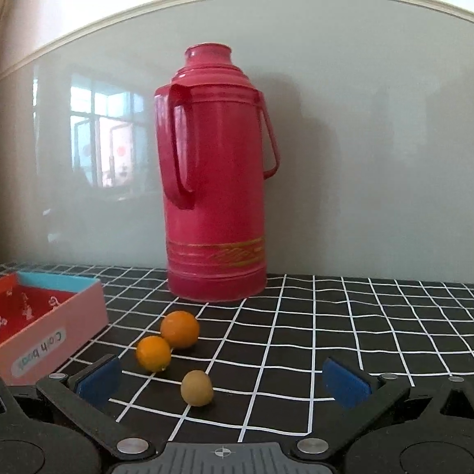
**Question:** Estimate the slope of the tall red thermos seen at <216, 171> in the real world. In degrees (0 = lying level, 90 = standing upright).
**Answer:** 87°.

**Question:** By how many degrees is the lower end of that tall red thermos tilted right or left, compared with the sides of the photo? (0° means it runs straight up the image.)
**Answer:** Left by 1°.

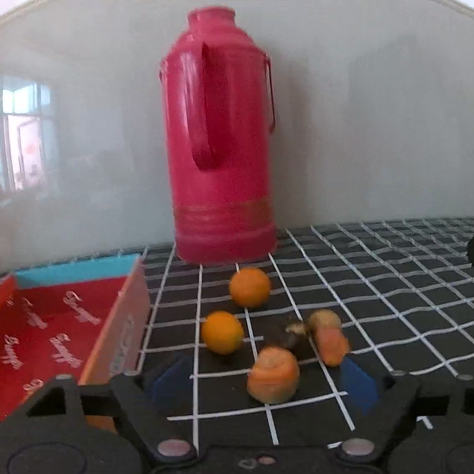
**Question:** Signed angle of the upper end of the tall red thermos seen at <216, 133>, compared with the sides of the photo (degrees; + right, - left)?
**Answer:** -4

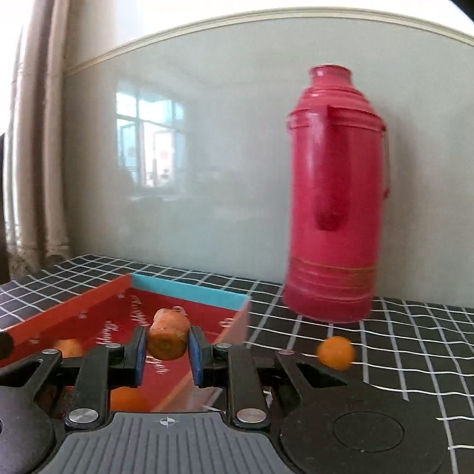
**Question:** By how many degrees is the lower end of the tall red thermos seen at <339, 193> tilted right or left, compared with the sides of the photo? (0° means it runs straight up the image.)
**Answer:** 0°.

